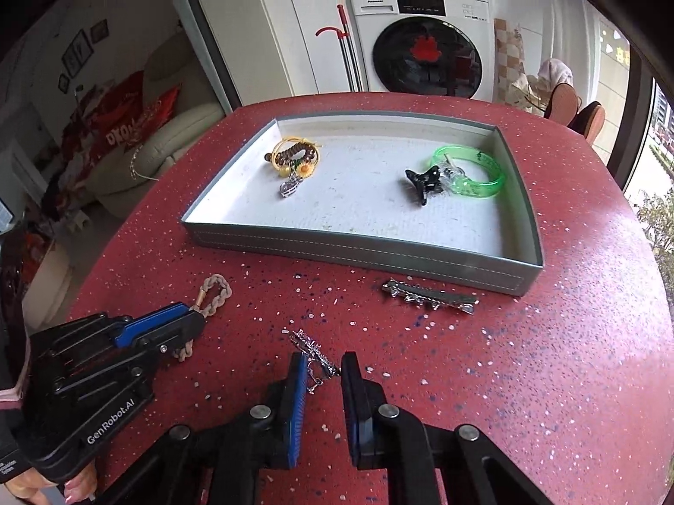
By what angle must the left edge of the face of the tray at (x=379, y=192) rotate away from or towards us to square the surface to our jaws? turn it 13° towards us
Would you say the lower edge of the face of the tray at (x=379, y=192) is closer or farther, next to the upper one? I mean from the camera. closer
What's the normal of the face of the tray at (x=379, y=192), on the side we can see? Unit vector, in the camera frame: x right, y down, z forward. x=-0.17, y=-0.62, z=-0.77
